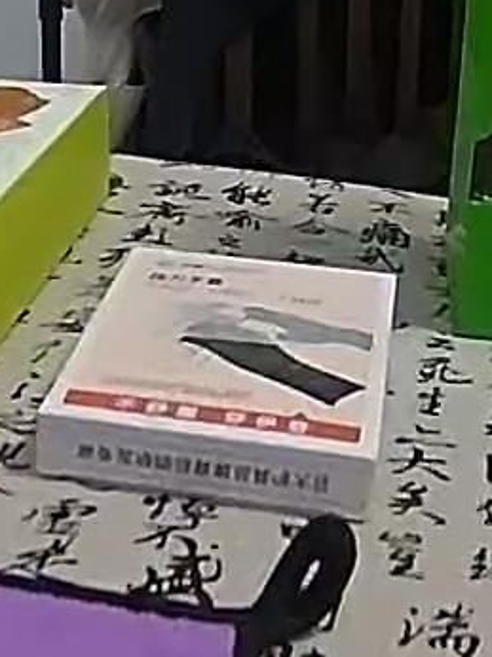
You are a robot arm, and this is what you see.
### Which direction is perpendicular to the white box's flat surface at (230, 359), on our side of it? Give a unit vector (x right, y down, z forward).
(0.07, -0.90, -0.42)

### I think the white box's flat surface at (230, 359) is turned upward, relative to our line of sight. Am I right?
yes

